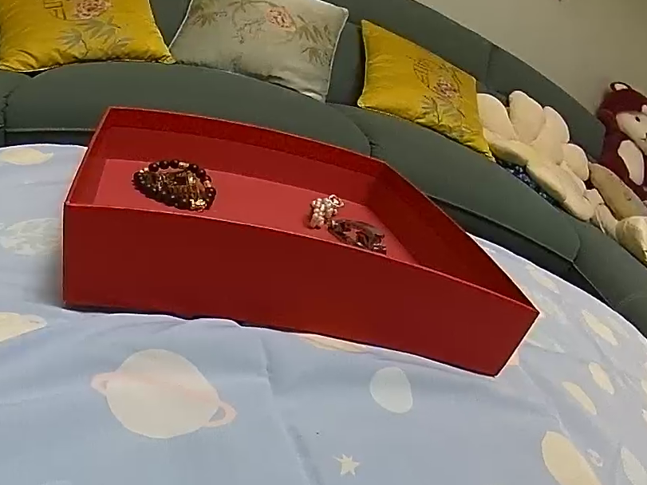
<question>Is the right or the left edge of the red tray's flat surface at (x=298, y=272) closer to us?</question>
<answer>the left edge</answer>
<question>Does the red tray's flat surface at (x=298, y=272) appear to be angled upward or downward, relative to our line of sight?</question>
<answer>downward</answer>
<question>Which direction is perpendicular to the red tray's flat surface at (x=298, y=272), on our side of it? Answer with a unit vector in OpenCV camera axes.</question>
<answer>x=0.25, y=0.46, z=-0.85</answer>
